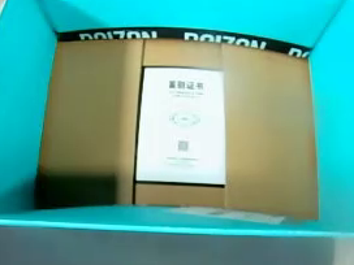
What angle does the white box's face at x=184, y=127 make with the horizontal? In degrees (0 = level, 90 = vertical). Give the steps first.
Normal (right, down, forward): (0.00, -0.29, -0.96)
Up: (0.00, -0.27, -0.96)
Result: 1°
